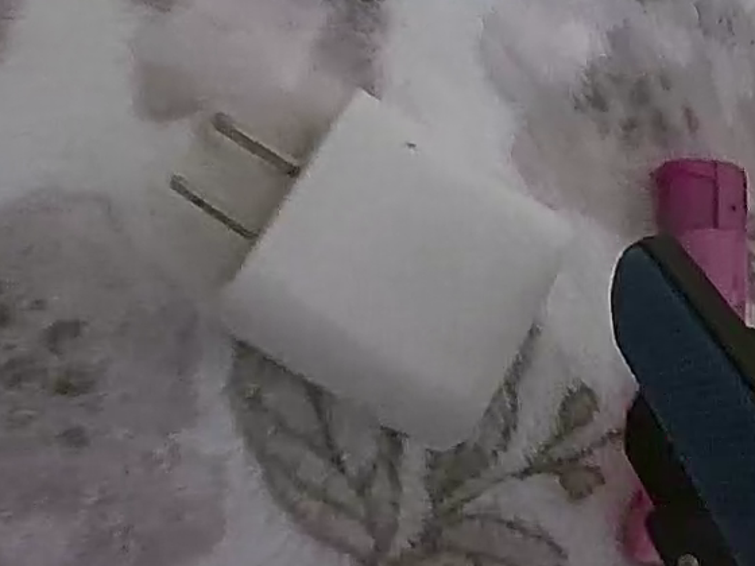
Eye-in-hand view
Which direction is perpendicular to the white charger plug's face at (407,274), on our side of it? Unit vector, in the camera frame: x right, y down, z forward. [0.28, -0.08, -0.96]
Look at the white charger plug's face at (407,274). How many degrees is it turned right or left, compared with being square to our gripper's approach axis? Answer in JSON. {"direction": "right", "degrees": 11}
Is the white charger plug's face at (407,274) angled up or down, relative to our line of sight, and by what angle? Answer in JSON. {"direction": "up", "degrees": 5}
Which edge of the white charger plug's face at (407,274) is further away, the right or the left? Right.
